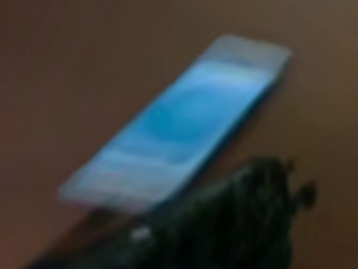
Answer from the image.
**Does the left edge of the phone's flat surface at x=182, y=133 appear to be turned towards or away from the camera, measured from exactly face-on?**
Away.

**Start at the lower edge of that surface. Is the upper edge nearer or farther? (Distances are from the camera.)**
Farther.

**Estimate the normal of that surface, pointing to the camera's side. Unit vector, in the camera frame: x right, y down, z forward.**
x=-0.16, y=-0.72, z=-0.68

